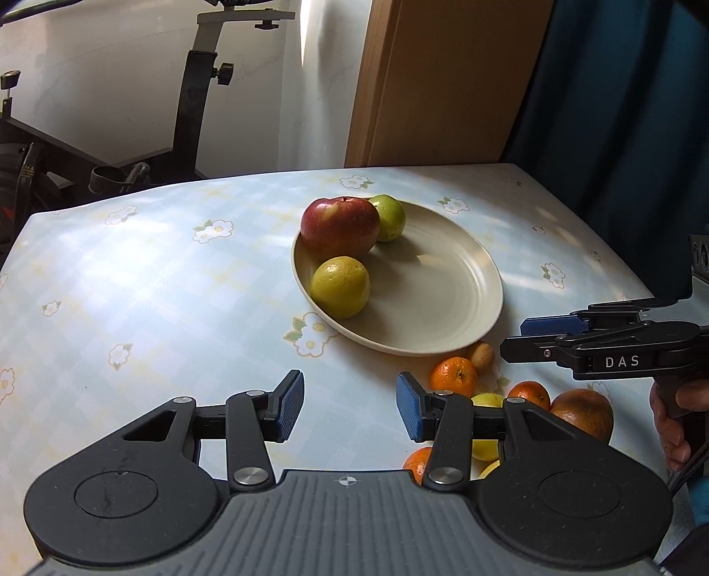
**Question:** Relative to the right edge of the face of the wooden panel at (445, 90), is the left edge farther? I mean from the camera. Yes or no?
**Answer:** no

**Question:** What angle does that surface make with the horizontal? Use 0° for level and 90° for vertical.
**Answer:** 89 deg

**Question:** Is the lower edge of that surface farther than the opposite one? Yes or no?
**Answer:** yes

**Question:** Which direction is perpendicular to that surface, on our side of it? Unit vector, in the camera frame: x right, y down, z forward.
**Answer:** (0.39, 0.71, -0.58)

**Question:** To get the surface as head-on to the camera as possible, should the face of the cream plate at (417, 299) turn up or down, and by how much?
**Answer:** turn it 41 deg down

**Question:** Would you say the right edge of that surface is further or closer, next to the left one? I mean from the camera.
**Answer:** further

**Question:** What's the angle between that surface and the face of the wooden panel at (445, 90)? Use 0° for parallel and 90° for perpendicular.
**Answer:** 89 deg

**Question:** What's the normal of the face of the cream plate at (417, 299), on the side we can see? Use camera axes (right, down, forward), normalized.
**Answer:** (0.15, -0.66, -0.74)

